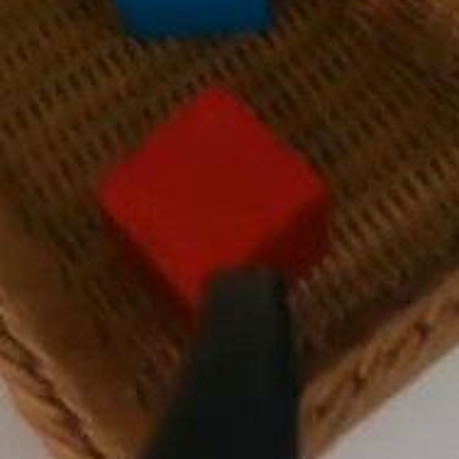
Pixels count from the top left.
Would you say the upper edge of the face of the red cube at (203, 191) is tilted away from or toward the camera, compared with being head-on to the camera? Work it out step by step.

Normal (right, down, forward): [-0.09, -0.38, -0.92]
Result: away from the camera

